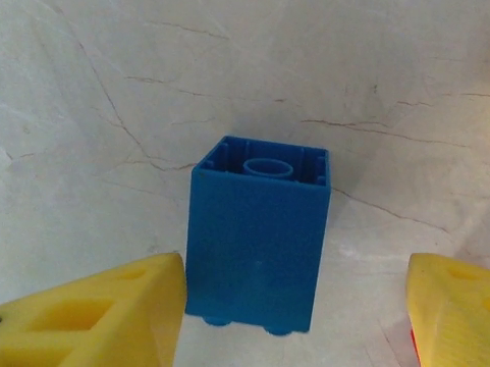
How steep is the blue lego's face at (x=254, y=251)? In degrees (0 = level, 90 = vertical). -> 3 degrees
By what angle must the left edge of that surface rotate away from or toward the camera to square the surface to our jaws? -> turn it 3 degrees toward the camera
